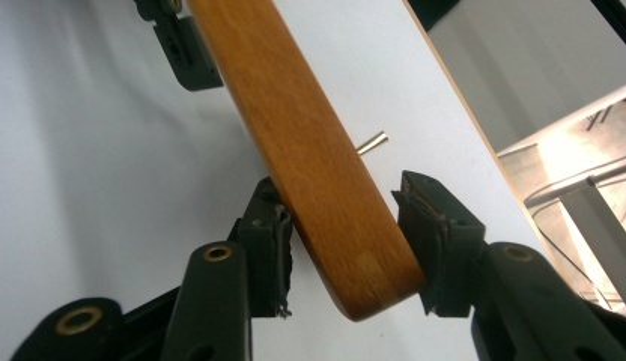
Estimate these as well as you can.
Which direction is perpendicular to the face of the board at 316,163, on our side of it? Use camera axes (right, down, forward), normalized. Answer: [0.04, -0.22, -0.97]
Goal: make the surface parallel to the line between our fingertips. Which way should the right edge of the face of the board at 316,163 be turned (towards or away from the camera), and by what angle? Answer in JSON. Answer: {"turn": "towards", "degrees": 3}
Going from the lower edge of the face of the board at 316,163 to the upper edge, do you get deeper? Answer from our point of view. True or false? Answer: True.
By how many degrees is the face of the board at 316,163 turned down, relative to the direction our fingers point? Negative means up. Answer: -31
